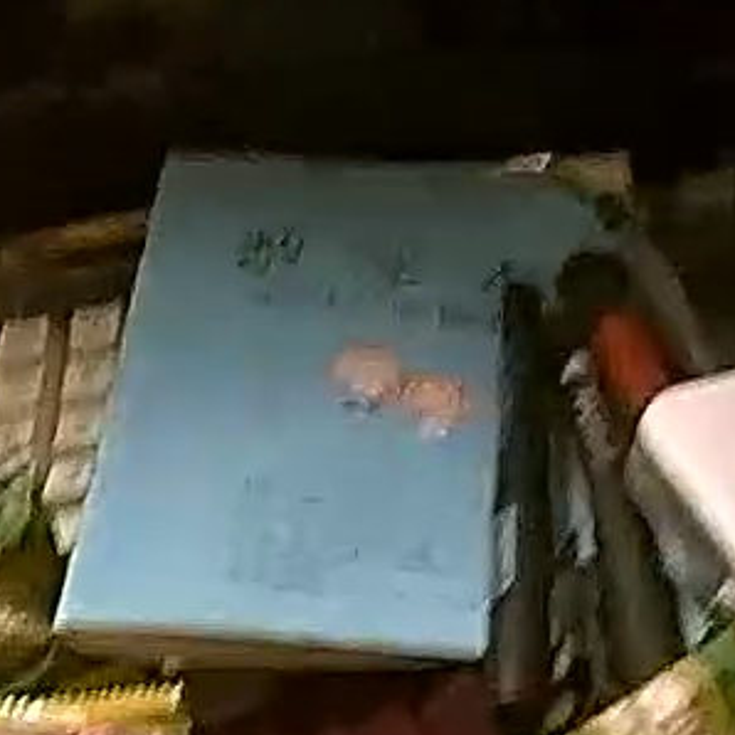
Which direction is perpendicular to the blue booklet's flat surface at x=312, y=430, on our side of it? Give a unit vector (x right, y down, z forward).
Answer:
(0.04, -0.79, -0.61)
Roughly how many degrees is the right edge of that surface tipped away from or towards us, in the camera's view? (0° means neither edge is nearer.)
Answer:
away by 2 degrees
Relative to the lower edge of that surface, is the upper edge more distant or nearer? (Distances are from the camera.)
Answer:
more distant
